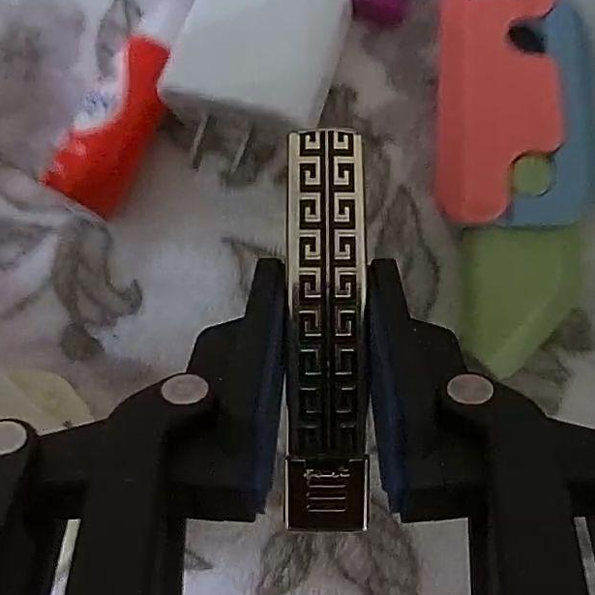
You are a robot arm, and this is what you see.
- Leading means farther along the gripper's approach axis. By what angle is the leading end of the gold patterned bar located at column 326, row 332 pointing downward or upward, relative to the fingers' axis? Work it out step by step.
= Ends: upper column 326, row 130; lower column 326, row 531
Axis, lower to upper (right, down, forward): [0.01, -1.00, 0.02]
Fingers: [0.03, -0.53, 0.85]
Result: Up by 57 deg.
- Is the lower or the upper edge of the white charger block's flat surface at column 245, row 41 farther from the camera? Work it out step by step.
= Normal (right, down, forward): [-0.17, -0.08, -0.98]
Result: Upper.
